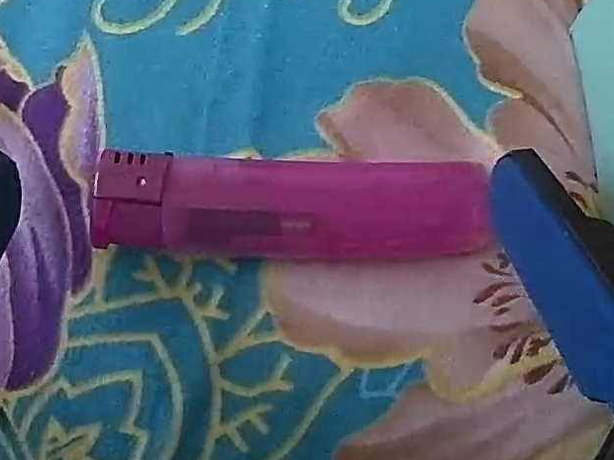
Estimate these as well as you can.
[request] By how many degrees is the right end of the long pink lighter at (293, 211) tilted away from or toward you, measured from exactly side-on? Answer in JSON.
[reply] {"direction": "away", "degrees": 4}
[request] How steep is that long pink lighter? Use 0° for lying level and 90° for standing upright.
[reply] 3°
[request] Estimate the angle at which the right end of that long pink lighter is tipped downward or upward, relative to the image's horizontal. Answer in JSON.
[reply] {"direction": "down", "degrees": 2}
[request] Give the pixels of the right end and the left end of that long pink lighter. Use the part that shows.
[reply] (494, 210) and (92, 196)
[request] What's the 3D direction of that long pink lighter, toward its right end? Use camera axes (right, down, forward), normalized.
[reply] x=1.00, y=0.04, z=0.08
